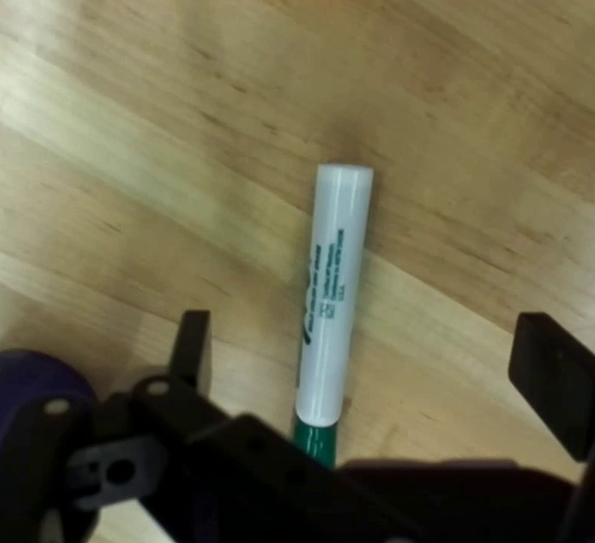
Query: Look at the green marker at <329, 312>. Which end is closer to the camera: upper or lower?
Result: Upper.
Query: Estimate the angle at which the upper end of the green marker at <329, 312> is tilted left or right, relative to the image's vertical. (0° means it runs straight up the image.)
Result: Right by 6 degrees.
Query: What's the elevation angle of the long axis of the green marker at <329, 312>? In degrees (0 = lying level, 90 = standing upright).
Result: 2 degrees.
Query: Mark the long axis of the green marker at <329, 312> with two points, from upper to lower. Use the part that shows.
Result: <344, 164> and <312, 464>
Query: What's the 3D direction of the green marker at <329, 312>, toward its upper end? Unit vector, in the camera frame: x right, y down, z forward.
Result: (0.09, -0.96, -0.26)
